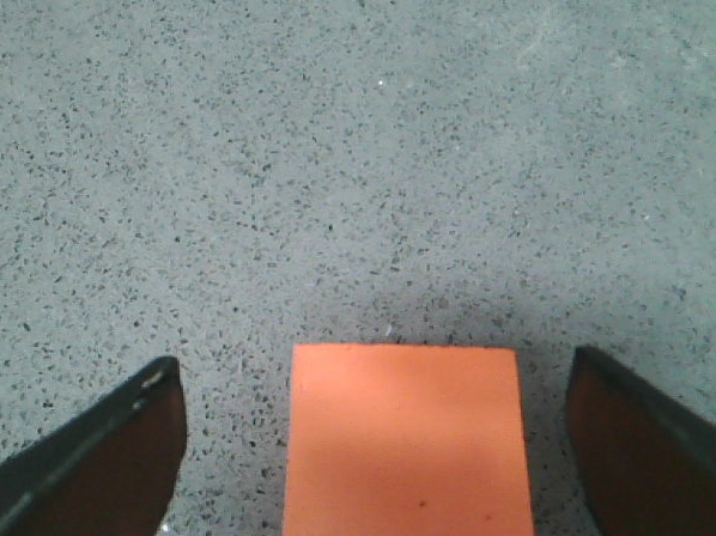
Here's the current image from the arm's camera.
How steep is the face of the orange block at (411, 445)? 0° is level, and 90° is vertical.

1 deg

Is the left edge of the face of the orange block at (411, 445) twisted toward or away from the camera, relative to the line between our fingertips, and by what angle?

6 deg toward

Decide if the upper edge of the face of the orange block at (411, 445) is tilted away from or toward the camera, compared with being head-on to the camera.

Away

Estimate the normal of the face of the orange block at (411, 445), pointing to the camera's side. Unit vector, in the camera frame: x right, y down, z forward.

[0.05, -0.42, -0.90]

